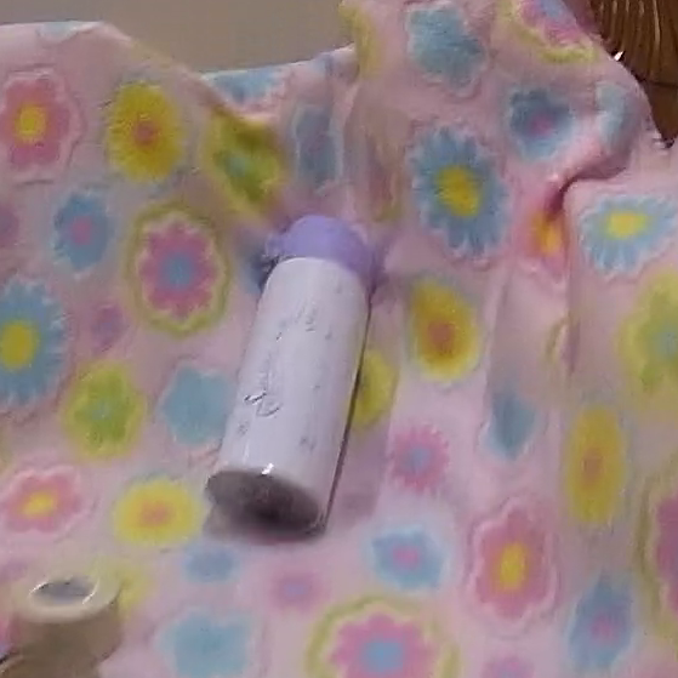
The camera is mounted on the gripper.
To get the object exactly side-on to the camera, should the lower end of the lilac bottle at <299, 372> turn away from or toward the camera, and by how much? Turn it away from the camera by 37°
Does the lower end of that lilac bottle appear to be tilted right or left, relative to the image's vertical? Left
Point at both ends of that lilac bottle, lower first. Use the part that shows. <256, 525> and <337, 220>
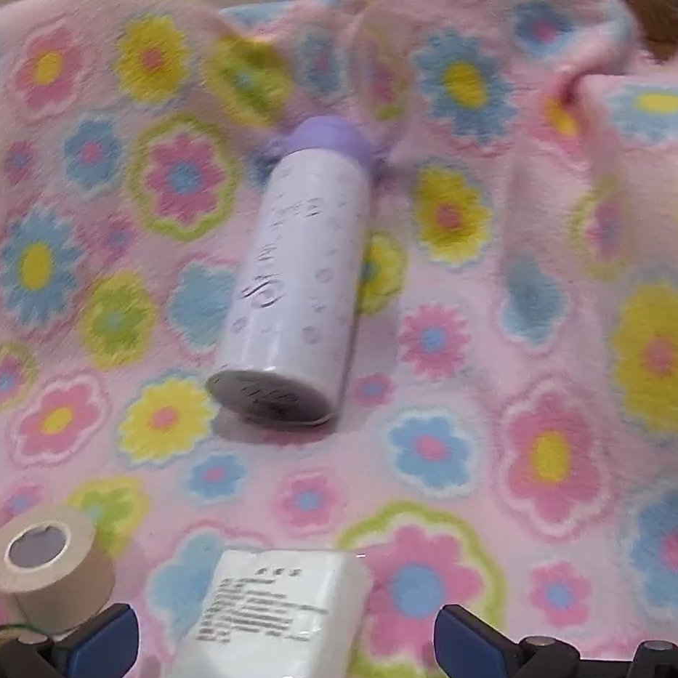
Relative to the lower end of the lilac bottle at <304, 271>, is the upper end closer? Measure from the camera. Nope
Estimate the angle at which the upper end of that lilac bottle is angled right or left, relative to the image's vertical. Right by 11°
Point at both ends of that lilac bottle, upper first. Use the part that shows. <335, 115> and <274, 430>
